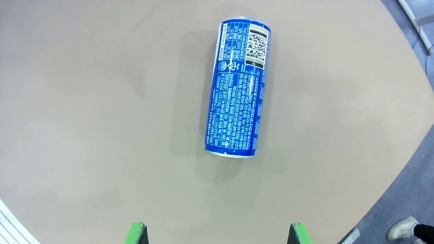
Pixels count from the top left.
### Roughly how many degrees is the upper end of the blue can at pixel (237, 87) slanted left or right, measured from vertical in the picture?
7° right

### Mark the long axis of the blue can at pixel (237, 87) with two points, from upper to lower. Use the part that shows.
(245, 17) and (229, 156)

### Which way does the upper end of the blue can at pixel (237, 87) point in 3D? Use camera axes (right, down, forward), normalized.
(0.11, -0.99, -0.03)

